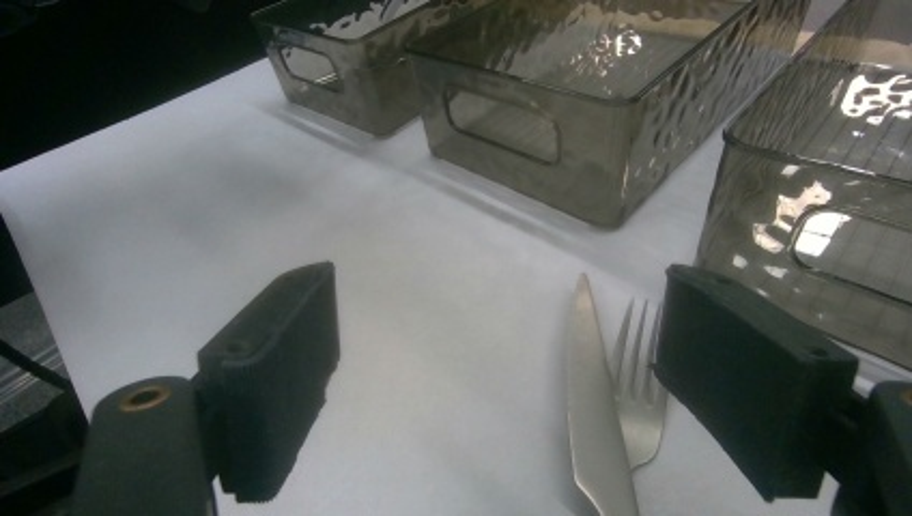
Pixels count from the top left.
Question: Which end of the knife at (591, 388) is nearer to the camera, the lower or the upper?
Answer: the lower end

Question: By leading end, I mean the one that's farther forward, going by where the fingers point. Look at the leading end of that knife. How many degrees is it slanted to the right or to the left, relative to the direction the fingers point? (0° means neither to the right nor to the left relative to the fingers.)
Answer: 8 degrees to the right

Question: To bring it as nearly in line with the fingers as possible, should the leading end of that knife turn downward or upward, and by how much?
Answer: turn it 20 degrees downward

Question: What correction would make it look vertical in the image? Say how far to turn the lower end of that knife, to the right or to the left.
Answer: turn it 7 degrees to the left

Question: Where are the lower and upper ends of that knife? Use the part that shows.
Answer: (606, 514) and (578, 276)

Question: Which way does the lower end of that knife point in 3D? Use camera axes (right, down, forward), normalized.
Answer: [-0.13, 0.61, -0.78]

